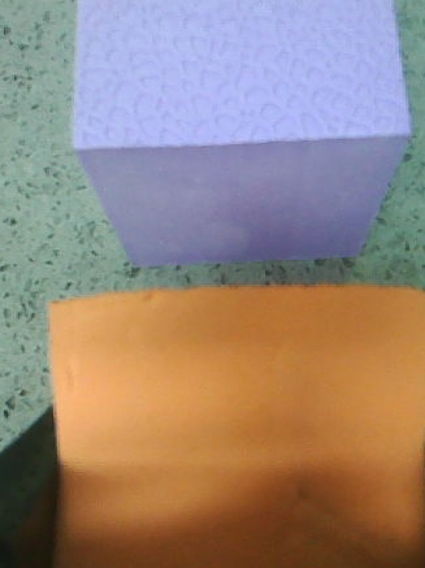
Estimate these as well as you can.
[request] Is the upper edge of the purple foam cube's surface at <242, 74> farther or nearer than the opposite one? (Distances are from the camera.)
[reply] Farther
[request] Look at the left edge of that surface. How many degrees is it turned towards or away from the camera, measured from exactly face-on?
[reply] Away by 3 degrees
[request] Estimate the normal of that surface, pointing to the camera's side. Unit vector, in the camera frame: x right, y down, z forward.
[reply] x=-0.08, y=-0.33, z=-0.94
